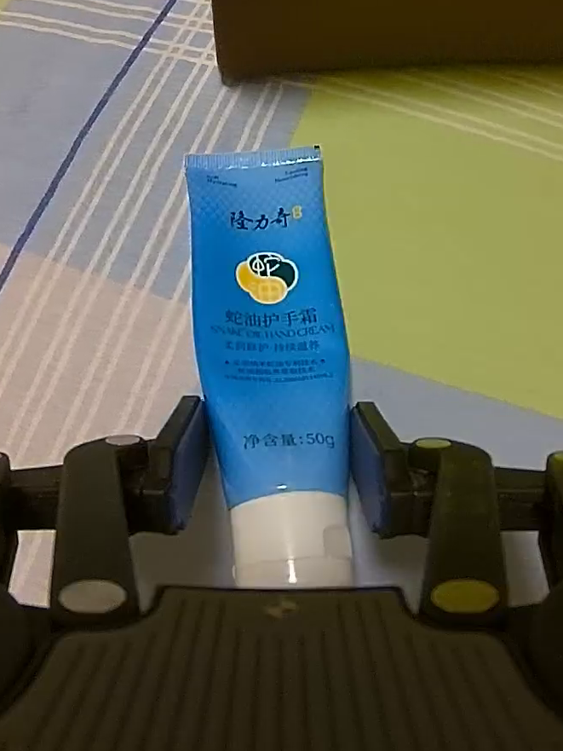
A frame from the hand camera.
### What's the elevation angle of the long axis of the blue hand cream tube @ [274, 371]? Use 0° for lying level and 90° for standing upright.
1°.

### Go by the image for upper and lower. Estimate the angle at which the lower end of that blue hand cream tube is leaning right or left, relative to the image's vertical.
Right by 5°.

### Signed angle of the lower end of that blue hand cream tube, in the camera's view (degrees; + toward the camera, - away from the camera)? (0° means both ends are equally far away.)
19

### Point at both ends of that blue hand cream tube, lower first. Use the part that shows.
[294, 591] and [255, 149]

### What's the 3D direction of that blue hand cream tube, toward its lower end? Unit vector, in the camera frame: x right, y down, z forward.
[0.09, 0.96, -0.28]

